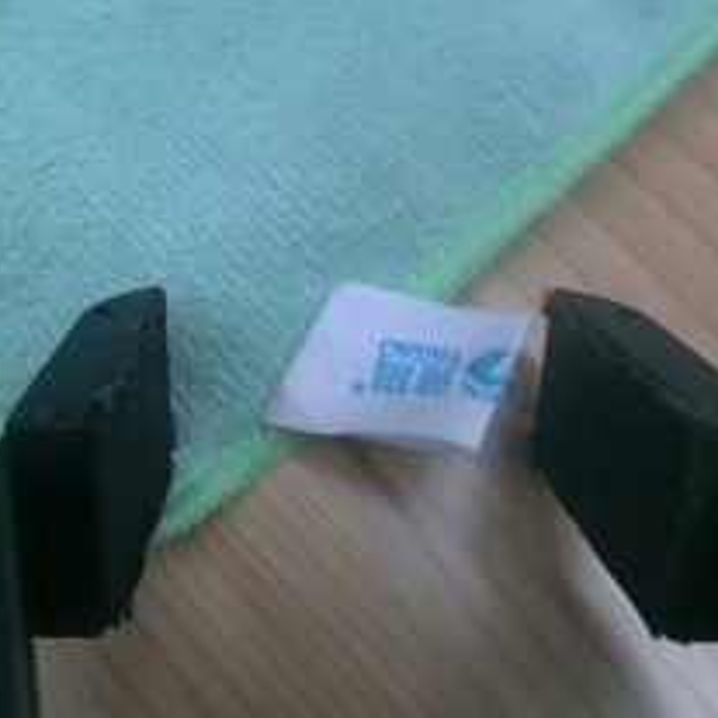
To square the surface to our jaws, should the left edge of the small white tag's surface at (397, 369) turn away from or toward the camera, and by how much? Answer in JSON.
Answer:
{"turn": "toward", "degrees": 5}
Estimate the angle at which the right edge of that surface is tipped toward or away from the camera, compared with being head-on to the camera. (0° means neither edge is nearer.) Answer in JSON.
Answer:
{"direction": "away", "degrees": 4}
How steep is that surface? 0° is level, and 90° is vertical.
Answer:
7 degrees
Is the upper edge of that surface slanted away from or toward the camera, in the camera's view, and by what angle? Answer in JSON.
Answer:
{"direction": "away", "degrees": 10}
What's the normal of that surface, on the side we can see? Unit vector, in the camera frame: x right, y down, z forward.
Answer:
[0.01, -0.19, -0.98]
